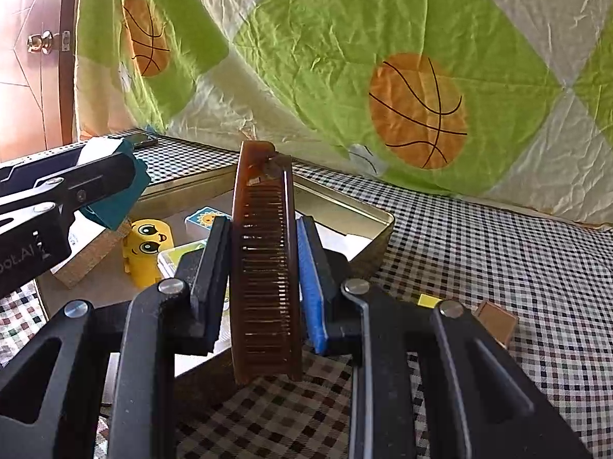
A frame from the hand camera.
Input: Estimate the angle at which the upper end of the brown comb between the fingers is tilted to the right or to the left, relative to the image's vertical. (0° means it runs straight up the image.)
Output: 0°.
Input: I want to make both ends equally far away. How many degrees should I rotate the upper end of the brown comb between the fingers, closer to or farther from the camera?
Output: Turn it 20° closer to the camera.
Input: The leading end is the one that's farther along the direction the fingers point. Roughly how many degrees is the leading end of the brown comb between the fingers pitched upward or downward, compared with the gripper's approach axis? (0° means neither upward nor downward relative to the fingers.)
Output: 37° upward.
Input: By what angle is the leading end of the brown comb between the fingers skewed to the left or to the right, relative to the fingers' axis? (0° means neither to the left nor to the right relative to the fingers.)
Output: 0°.
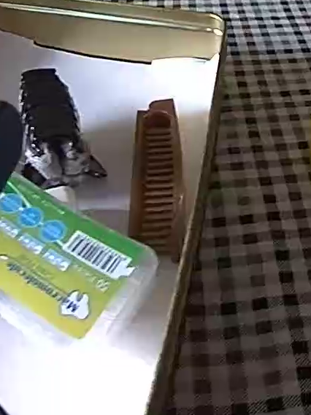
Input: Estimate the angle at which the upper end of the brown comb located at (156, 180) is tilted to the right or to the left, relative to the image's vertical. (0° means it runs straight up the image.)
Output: 1° to the left.
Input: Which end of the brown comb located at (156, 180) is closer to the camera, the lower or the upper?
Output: The lower end.
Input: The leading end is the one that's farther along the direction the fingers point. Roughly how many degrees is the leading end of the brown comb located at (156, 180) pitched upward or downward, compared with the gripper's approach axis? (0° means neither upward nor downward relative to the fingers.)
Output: 12° upward.
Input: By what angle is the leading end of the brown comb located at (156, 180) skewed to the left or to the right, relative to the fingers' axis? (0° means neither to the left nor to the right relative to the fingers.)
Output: 4° to the left.
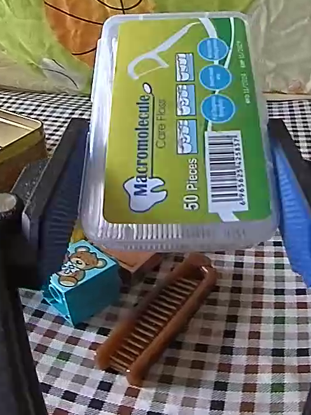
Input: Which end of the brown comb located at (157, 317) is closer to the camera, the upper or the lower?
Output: The lower end.
